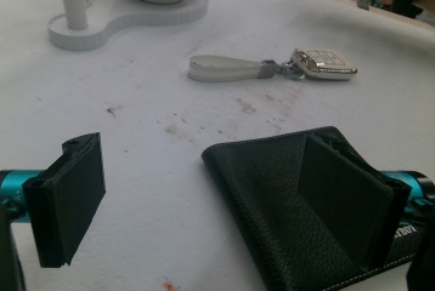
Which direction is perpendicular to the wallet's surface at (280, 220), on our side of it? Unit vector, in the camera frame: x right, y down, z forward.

[0.23, -0.65, -0.72]

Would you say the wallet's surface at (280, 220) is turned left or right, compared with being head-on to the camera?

right

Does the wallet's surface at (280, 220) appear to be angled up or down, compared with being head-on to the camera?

up

